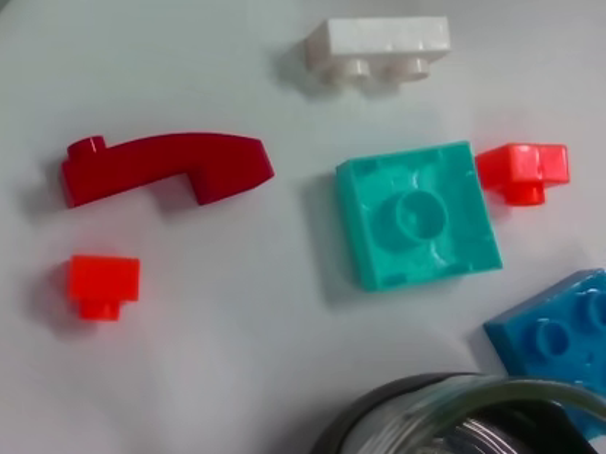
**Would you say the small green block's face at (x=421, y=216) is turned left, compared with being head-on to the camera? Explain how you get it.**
Normal (right, down, forward): (0.25, -0.11, -0.96)
Result: no

